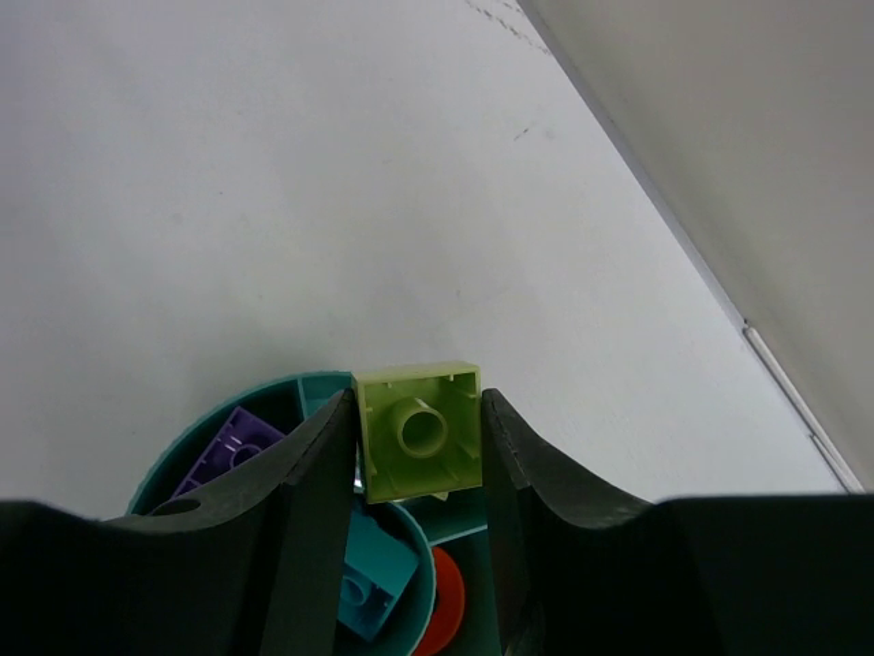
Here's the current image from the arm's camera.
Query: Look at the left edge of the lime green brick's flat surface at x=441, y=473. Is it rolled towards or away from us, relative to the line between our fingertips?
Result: towards
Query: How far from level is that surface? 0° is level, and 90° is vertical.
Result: 18 degrees
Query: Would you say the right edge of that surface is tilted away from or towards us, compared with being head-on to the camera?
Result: away
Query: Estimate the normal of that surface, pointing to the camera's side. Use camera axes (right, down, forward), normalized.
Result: [0.14, 0.02, -0.99]
